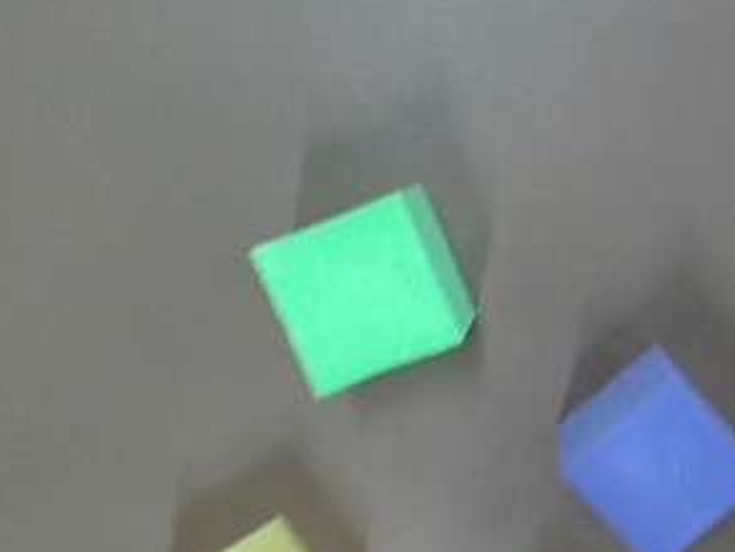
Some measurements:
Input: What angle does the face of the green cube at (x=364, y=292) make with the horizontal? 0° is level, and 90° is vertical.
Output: 0°
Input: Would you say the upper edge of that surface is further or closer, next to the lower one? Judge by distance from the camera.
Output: closer
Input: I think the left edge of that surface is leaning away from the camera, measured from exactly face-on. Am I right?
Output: yes
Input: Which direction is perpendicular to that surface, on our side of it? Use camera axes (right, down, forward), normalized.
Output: x=-0.18, y=0.16, z=-0.97
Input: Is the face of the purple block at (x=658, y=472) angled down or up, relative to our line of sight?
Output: down
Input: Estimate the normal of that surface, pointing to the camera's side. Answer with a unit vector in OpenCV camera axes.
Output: x=-0.18, y=0.16, z=-0.97
